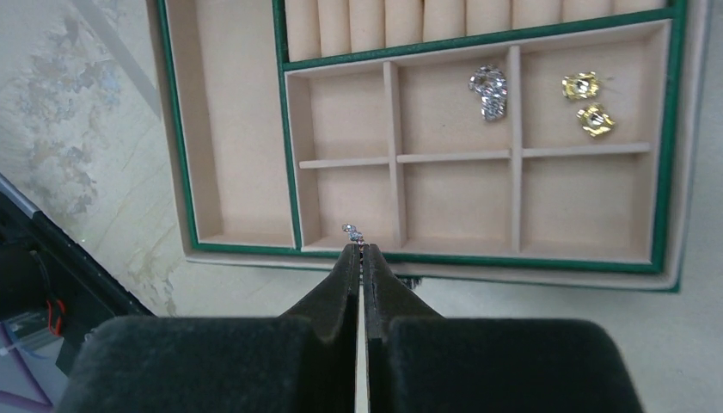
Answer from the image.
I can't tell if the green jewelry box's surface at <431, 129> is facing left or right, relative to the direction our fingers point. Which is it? Left.
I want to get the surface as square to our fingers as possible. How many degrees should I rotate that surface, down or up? Turn it 38° down.
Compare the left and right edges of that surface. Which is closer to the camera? Right.
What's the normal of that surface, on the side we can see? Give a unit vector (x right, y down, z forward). (-0.36, 0.19, -0.91)
